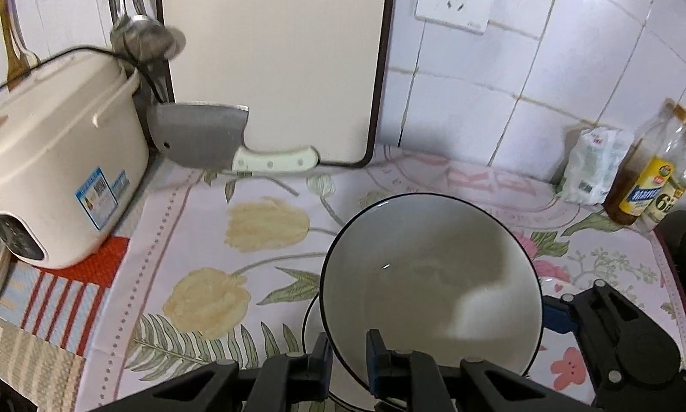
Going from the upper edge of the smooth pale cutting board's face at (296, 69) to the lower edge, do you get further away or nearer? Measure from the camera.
Further away.
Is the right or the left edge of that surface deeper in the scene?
Left.
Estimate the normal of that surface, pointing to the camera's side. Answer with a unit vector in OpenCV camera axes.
[-0.09, 0.62, -0.78]
